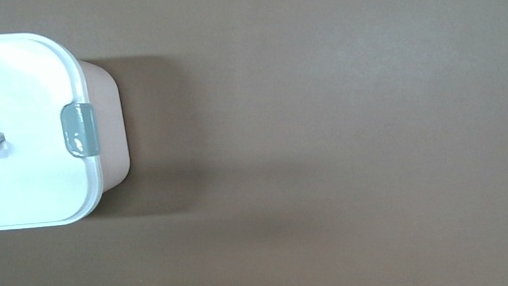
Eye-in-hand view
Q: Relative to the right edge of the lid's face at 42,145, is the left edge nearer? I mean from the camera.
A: Nope
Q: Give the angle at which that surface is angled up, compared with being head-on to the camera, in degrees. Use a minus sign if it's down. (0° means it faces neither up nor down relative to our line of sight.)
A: -9
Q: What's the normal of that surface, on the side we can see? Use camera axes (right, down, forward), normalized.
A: [-0.16, 0.10, -0.98]
